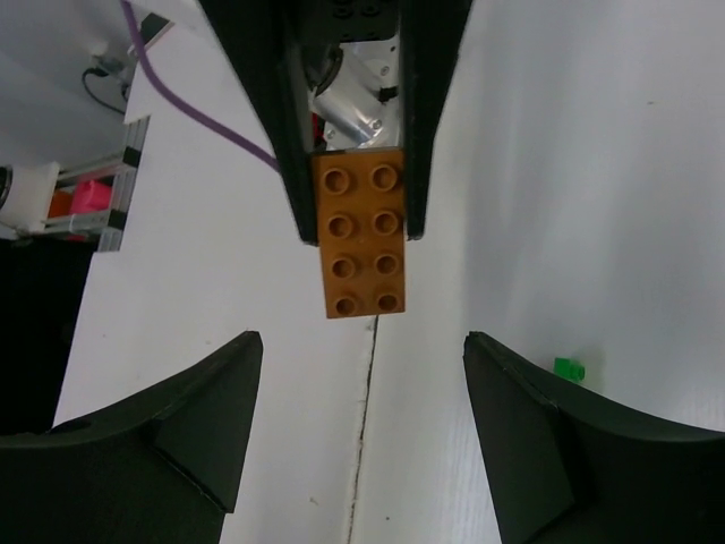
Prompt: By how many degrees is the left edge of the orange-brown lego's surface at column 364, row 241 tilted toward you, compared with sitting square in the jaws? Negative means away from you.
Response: 3

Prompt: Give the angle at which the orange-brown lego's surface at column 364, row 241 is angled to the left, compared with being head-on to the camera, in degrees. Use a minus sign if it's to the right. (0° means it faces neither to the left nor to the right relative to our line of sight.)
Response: -3

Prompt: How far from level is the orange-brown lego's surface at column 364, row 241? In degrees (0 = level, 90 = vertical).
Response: 53 degrees

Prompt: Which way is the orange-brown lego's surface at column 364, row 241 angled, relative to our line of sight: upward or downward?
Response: down

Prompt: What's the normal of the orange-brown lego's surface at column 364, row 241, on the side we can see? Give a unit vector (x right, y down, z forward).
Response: (0.04, 0.43, -0.90)

